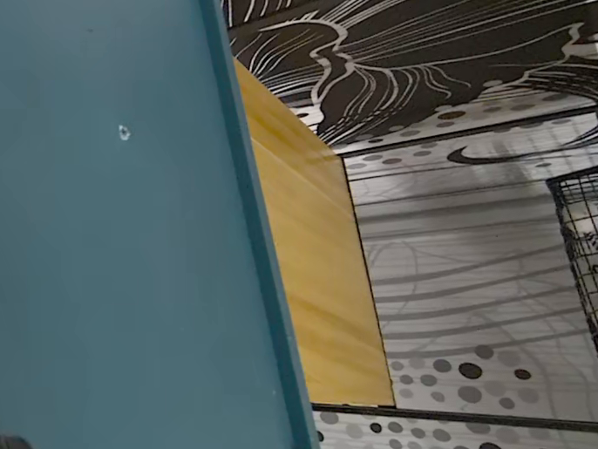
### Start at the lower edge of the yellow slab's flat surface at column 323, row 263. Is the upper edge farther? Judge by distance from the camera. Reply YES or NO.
YES

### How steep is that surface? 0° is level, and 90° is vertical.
1°

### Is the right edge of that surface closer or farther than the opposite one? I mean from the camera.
Farther

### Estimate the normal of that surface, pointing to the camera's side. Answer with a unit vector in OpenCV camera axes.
[0.96, -0.17, -0.23]

